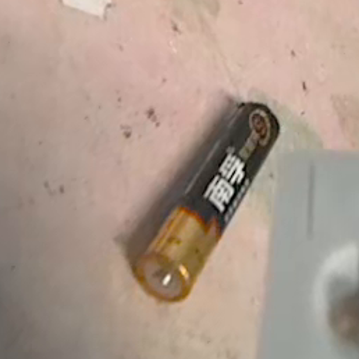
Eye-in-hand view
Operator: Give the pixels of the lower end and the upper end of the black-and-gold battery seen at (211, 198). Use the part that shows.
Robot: (153, 296) and (265, 106)
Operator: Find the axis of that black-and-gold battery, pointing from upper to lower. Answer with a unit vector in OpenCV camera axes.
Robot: x=-0.43, y=0.63, z=-0.65
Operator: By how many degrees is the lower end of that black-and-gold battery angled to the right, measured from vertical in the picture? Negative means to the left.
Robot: -30
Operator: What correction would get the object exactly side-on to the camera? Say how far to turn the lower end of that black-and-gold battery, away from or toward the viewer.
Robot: turn it away from the viewer by 41 degrees
